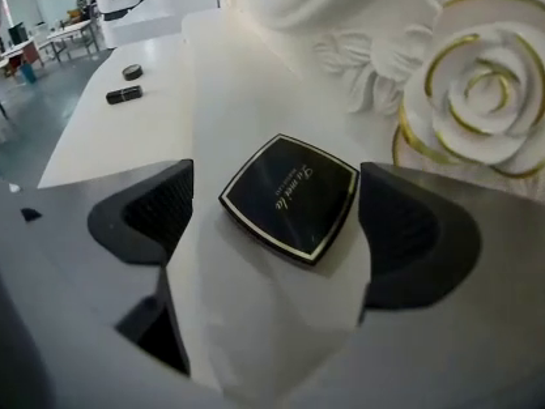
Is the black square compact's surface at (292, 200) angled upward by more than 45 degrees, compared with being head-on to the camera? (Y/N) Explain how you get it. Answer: Normal (right, down, forward): (-0.07, -0.36, -0.93)
Result: N
